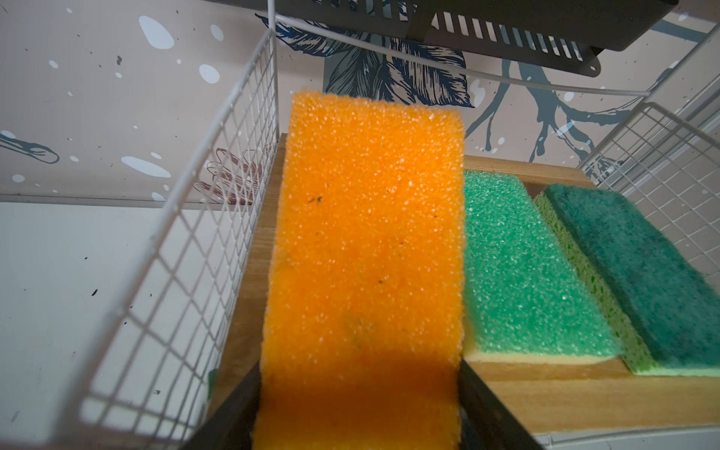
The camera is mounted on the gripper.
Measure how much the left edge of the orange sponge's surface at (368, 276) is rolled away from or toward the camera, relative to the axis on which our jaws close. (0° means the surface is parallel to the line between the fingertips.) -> 6 deg toward the camera
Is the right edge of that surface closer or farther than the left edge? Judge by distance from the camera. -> Farther
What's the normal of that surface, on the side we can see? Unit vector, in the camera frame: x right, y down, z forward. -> (0.12, -0.16, -0.98)
